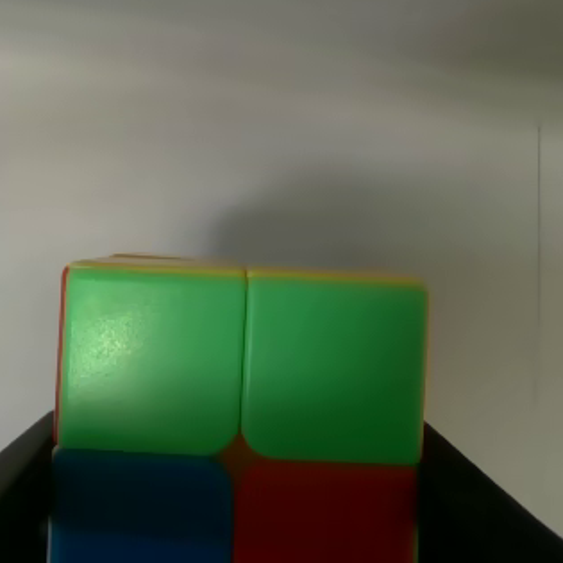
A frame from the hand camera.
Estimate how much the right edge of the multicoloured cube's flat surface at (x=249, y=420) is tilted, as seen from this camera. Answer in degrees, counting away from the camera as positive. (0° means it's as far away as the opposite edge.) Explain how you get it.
Normal (right, down, forward): x=0.07, y=0.00, z=-1.00
Result: 1
